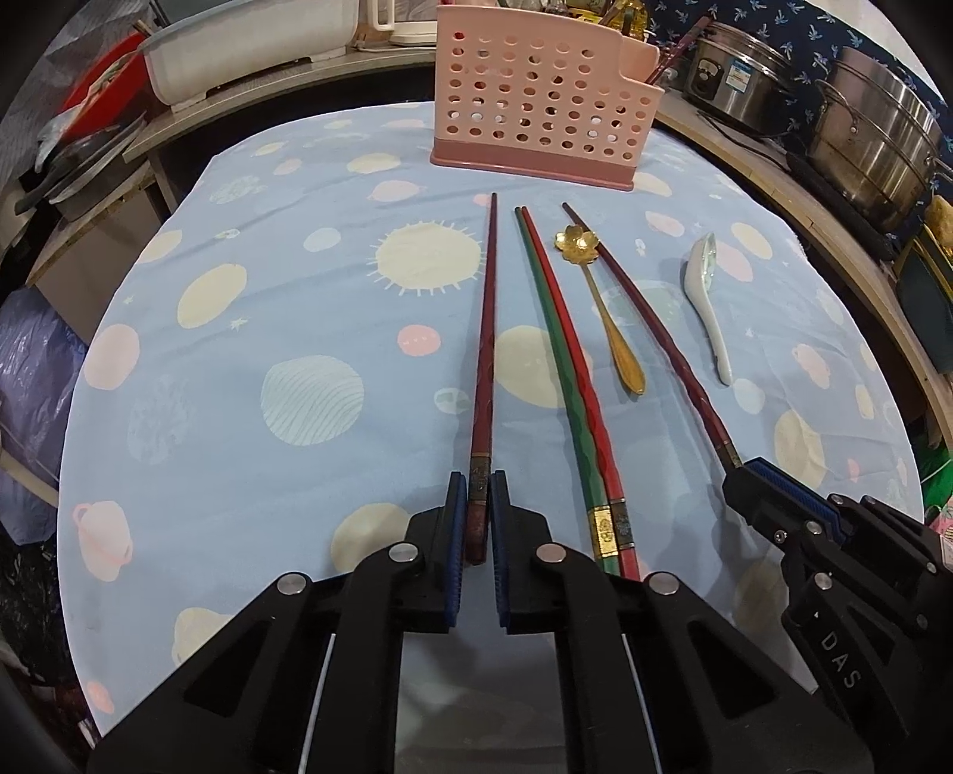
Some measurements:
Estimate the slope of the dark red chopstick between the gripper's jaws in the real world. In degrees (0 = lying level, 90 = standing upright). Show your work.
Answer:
Ends: upper (494, 193); lower (474, 564)
Axis, lower to upper (right, down, forward): x=0.06, y=-0.83, z=0.55
Up: x=0.07, y=-0.52, z=-0.85
Result: 2 deg
